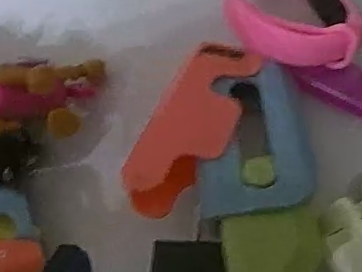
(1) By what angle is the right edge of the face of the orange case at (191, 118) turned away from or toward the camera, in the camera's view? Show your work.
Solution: Normal (right, down, forward): x=-0.10, y=-0.58, z=-0.81
Result: toward the camera by 6°
